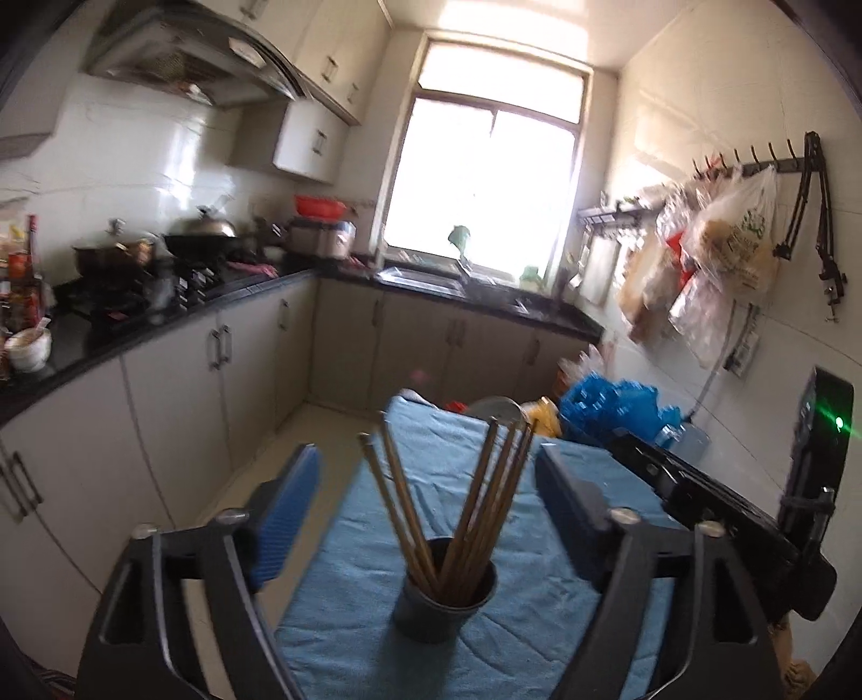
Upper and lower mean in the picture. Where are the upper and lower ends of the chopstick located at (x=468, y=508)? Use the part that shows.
(x=495, y=418) and (x=437, y=596)
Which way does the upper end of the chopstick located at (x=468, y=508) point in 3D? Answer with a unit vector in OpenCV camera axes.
[0.29, -0.92, 0.28]
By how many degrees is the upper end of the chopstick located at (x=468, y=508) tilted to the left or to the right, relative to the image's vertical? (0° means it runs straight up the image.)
18° right
